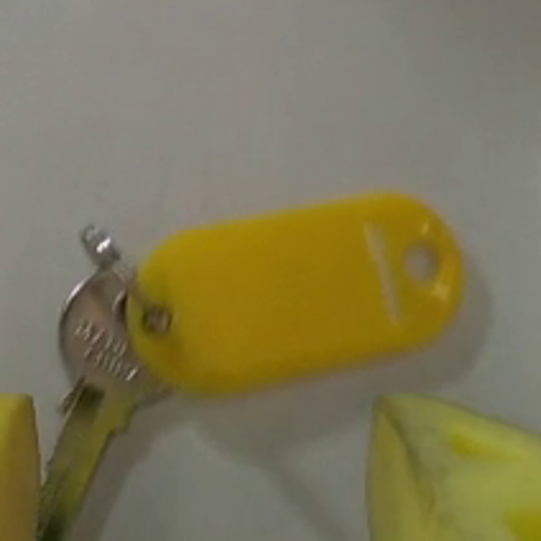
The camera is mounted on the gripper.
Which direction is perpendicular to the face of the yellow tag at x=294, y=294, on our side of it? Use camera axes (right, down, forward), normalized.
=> x=0.28, y=-0.11, z=-0.95
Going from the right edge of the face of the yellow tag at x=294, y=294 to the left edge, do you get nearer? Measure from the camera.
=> yes
